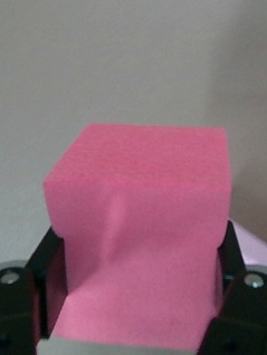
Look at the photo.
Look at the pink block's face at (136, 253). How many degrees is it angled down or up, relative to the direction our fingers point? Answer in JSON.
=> {"direction": "down", "degrees": 8}
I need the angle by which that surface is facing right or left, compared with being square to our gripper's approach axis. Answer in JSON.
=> {"direction": "left", "degrees": 5}
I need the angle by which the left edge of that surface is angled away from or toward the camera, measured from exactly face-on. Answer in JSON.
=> {"direction": "away", "degrees": 10}
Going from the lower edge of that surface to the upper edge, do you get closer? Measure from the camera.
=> Yes.
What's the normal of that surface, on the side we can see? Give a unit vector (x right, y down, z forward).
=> [-0.16, 0.41, -0.90]
